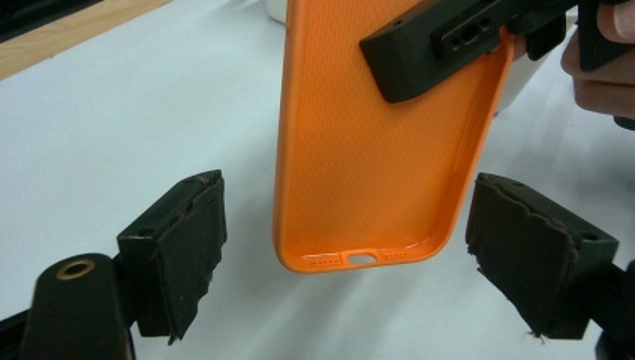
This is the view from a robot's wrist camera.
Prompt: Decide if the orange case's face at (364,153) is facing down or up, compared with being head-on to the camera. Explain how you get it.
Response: Normal (right, down, forward): x=0.25, y=0.44, z=-0.86
Result: Down.

